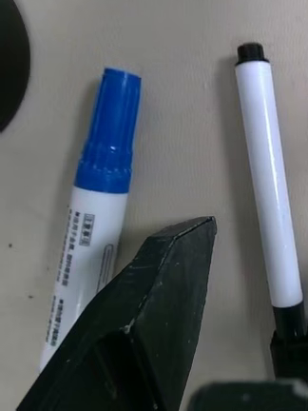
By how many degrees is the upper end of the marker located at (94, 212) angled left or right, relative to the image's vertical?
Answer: Right by 14 deg
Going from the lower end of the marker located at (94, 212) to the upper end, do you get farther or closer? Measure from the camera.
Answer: Closer
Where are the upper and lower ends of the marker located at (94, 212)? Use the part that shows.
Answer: (130, 73) and (55, 369)
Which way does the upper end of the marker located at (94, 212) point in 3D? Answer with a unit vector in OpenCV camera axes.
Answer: [0.22, -0.96, -0.17]
